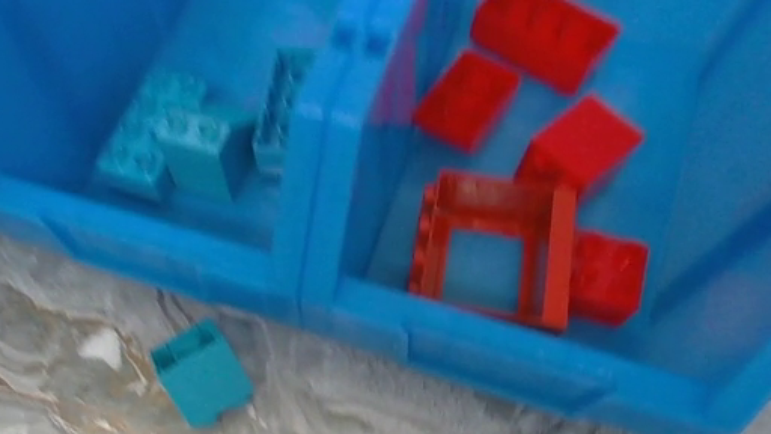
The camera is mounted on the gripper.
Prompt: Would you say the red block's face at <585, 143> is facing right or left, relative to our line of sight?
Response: Right

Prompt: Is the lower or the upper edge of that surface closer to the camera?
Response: Lower

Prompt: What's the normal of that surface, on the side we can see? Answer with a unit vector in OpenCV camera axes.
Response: (0.08, -0.51, -0.85)

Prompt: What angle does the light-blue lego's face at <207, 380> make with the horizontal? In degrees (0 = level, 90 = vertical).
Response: 46 degrees

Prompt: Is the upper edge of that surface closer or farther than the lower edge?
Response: Closer

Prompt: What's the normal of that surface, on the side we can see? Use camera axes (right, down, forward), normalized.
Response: (0.41, 0.17, -0.90)

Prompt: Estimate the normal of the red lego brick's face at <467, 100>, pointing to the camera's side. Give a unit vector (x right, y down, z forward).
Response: (0.07, -0.40, -0.92)

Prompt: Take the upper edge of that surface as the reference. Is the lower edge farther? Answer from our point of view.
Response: No

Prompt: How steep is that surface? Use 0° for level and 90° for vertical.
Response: 9 degrees

